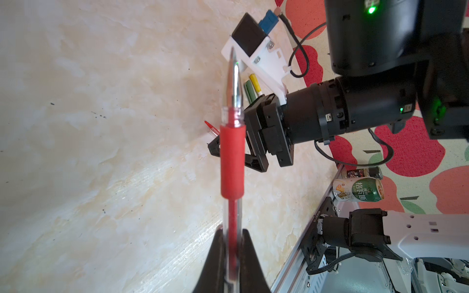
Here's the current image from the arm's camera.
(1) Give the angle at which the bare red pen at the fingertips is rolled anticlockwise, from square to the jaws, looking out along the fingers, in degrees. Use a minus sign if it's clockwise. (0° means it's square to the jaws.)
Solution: -1
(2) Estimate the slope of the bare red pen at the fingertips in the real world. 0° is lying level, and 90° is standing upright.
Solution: 25°
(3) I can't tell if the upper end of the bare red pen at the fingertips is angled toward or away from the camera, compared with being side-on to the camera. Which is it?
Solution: toward the camera
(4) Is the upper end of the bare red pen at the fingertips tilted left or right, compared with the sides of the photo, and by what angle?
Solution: right by 1°
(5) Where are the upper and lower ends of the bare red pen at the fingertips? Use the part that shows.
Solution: (236, 47) and (230, 291)
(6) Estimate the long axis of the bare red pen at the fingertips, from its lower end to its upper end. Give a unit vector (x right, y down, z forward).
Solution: x=0.03, y=-0.96, z=-0.26
